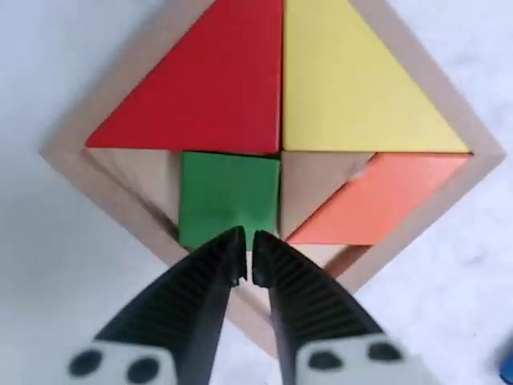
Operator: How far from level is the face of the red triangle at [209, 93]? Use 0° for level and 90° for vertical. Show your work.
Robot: Normal (right, down, forward): [0.03, 0.22, -0.98]
Up: [0.10, 0.16, -0.98]
Result: 5°
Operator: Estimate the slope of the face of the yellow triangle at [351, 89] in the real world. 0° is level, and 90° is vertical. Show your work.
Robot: Normal (right, down, forward): [0.07, 0.21, -0.98]
Up: [0.10, 0.16, -0.98]
Result: 3°
